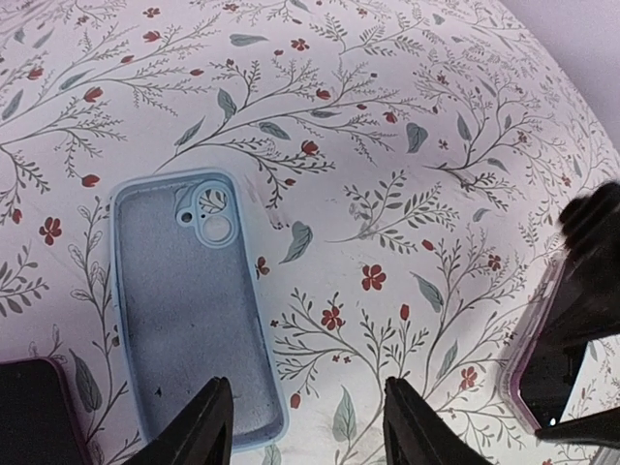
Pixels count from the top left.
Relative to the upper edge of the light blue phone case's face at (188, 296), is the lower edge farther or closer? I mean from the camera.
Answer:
closer
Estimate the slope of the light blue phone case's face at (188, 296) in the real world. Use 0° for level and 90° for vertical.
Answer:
0°
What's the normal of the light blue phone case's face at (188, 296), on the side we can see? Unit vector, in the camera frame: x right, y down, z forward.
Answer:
x=0.23, y=-0.34, z=-0.91
